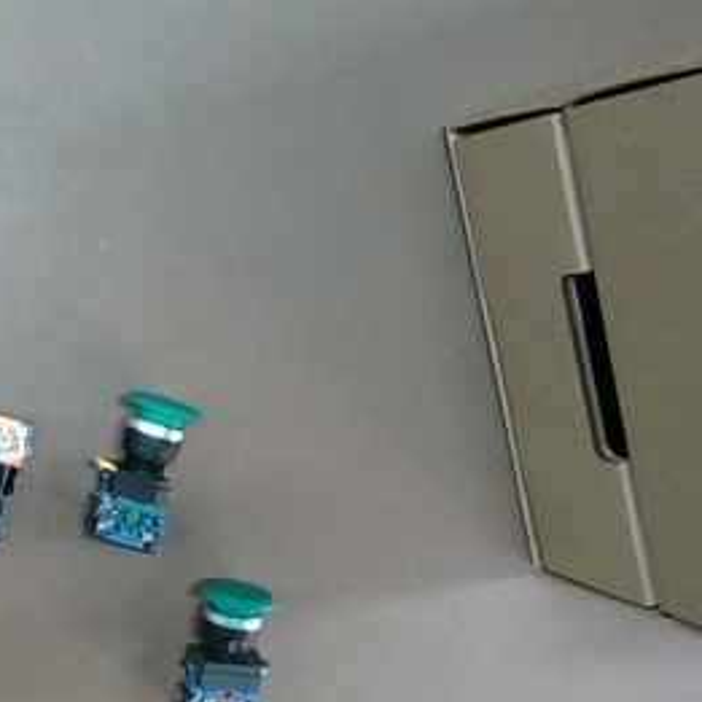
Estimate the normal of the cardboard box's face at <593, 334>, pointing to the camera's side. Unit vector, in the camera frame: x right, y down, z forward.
x=-0.88, y=0.26, z=-0.40
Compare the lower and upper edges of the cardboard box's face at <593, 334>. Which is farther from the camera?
the lower edge
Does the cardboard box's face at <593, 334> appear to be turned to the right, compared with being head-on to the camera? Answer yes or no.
no
